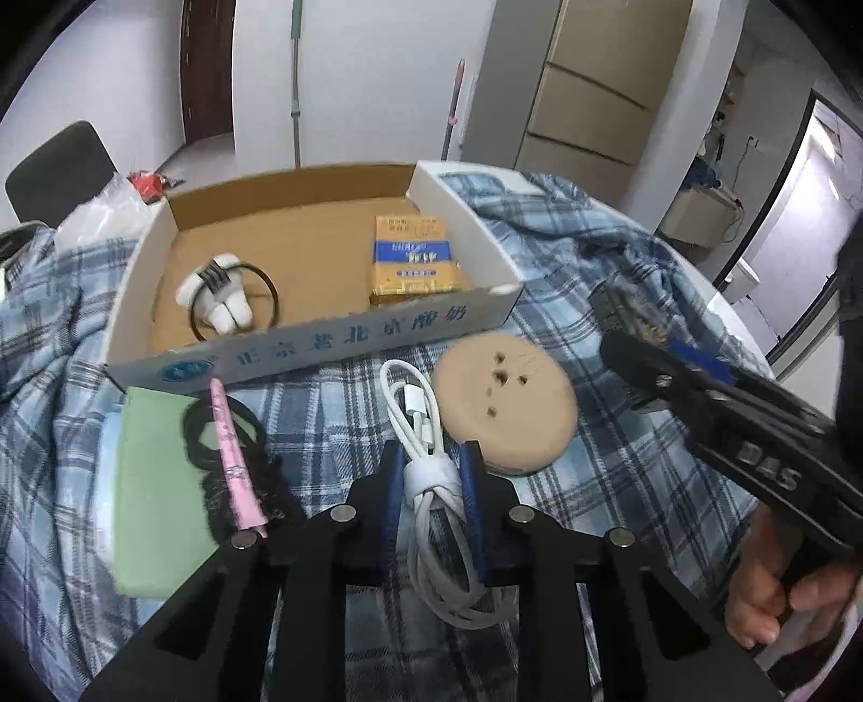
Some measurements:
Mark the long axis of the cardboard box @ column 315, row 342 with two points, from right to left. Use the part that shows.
column 527, row 305 and column 111, row 391
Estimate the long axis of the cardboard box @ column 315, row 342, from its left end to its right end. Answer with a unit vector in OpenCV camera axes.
[0.90, -0.19, 0.38]
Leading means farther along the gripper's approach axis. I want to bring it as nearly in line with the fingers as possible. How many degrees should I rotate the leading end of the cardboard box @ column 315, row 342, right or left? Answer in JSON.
{"turn": "left", "degrees": 66}
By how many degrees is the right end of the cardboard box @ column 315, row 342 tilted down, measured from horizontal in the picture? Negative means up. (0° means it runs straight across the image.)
-12
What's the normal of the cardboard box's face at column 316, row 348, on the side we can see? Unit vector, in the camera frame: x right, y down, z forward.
[0.38, 0.77, -0.51]
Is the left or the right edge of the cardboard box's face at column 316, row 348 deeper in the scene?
right
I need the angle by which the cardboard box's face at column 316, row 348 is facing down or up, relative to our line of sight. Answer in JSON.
{"direction": "down", "degrees": 51}
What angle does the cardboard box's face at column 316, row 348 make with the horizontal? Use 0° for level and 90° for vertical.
90°
